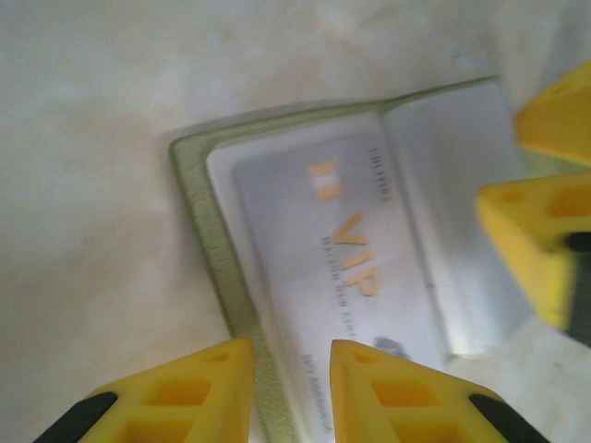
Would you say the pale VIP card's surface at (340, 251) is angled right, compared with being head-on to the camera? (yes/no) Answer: yes
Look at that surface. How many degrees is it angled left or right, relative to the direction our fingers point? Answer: 27 degrees right
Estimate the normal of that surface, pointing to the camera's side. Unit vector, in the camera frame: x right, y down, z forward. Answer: x=0.41, y=-0.10, z=-0.91
